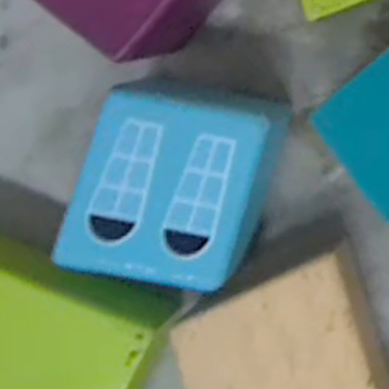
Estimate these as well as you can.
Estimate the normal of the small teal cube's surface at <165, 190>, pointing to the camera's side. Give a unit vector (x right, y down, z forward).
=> (-0.29, 0.15, -0.95)
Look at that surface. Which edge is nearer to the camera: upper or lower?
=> The upper edge.
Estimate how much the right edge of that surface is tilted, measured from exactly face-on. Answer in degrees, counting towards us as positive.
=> 18
